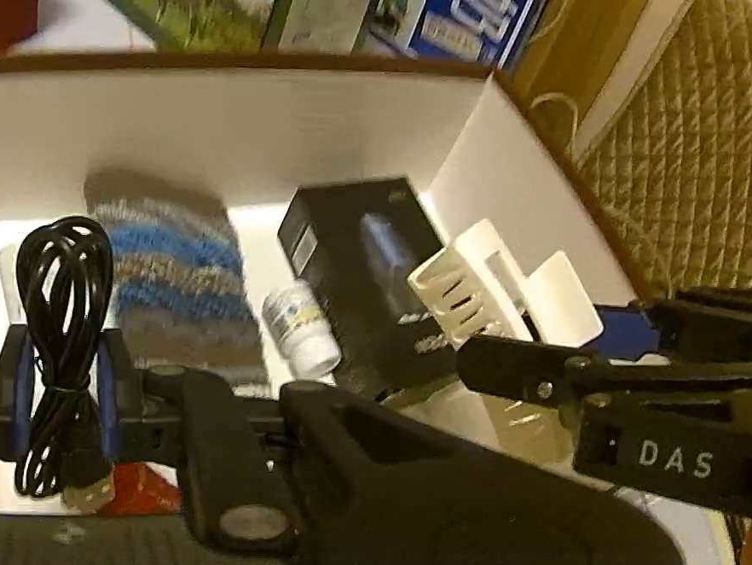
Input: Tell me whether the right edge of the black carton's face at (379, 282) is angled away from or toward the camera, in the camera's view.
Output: away from the camera
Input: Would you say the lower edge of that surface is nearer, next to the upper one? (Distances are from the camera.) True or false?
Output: true
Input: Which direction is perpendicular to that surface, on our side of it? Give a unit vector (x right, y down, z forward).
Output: (0.37, -0.55, -0.75)
